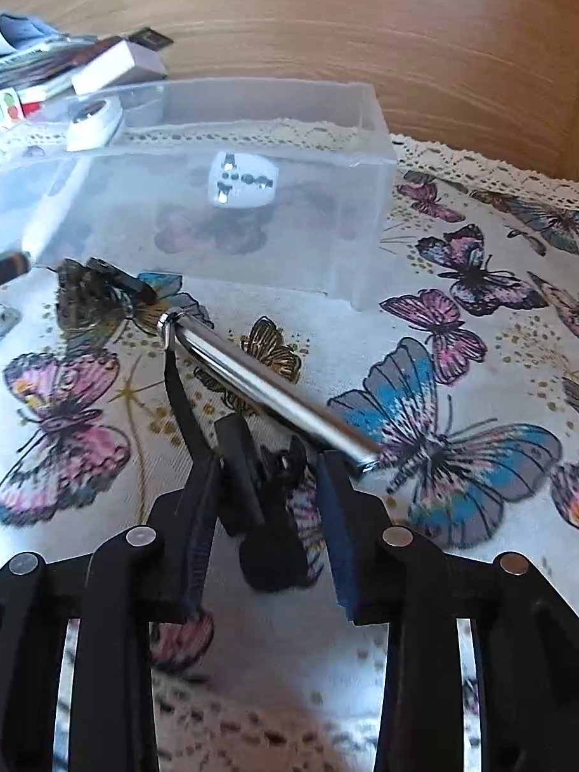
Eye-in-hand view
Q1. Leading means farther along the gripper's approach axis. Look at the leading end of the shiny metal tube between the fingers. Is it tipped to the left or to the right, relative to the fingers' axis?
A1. left

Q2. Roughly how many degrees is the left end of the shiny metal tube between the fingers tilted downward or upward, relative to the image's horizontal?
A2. 34° up

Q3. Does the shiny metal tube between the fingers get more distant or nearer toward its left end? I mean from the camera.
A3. more distant

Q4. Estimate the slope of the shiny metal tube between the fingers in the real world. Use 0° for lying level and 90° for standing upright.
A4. 1°

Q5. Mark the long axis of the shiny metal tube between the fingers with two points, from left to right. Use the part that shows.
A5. column 160, row 317 and column 376, row 463

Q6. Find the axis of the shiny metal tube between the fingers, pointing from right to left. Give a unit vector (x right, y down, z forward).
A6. [-0.79, -0.51, 0.34]

